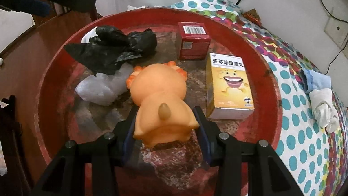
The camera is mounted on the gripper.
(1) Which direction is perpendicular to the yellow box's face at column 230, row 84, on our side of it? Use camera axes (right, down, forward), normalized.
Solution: (0.06, -0.50, -0.86)
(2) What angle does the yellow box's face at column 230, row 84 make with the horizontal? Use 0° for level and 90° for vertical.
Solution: 2 degrees.
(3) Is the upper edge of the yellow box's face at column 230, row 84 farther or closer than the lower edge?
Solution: Farther.
